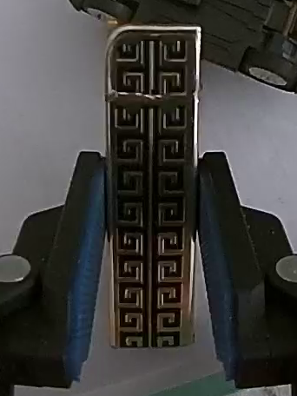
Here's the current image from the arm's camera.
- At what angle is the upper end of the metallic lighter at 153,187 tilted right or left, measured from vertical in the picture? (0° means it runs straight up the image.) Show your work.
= Ends: upper 154,25; lower 151,347
Result: 1° right
